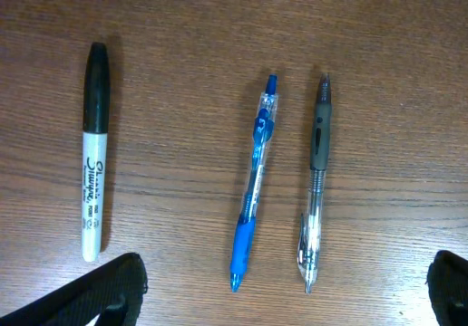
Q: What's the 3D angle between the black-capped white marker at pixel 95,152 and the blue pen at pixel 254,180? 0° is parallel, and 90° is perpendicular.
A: 1°
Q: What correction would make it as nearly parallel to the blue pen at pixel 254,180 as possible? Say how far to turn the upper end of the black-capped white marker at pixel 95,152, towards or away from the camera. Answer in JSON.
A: {"turn": "towards", "degrees": 1}
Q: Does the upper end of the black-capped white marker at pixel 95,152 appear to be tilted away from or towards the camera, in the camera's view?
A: towards
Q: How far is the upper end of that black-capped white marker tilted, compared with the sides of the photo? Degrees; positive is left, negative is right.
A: -2
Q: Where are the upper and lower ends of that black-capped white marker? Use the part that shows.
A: 100,43 and 90,260
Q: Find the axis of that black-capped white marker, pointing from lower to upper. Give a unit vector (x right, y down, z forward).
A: (0.14, -0.96, -0.24)
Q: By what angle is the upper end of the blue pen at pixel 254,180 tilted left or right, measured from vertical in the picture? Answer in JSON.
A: {"direction": "right", "degrees": 11}
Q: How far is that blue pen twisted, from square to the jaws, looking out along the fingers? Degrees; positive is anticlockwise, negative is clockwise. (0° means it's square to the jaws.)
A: -11
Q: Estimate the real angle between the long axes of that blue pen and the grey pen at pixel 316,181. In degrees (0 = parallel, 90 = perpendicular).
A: 7°
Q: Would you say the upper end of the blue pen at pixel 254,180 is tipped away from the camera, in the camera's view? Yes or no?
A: no
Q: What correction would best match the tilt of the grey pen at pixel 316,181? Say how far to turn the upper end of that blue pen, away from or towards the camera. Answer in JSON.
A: {"turn": "none", "degrees": 0}
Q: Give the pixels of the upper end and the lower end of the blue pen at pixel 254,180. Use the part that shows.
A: 274,74 and 233,291
